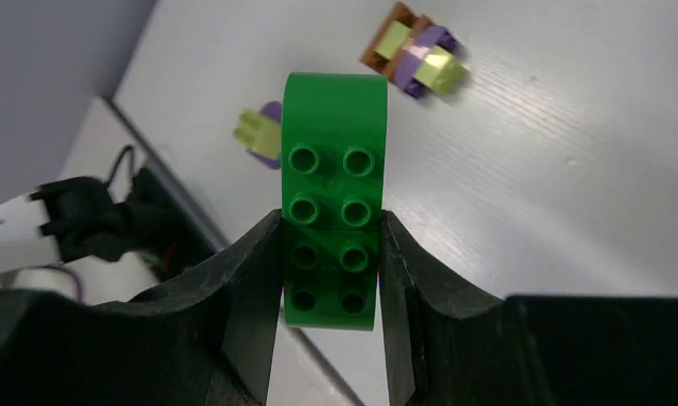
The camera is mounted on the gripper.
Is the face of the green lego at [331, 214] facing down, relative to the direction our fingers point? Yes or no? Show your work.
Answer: Normal (right, down, forward): [-0.07, 0.26, -0.96]
Fingers: [0.02, -0.82, 0.57]
Result: no
